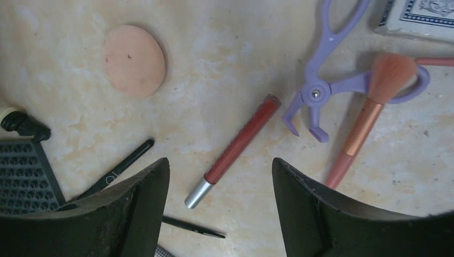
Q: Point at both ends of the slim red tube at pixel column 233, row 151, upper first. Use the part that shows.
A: column 276, row 97 and column 188, row 206
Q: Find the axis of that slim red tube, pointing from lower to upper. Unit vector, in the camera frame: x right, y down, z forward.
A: [0.54, -0.72, -0.44]
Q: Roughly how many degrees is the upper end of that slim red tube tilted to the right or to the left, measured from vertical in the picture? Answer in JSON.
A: {"direction": "right", "degrees": 39}
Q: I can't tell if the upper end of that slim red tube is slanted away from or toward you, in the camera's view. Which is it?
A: toward
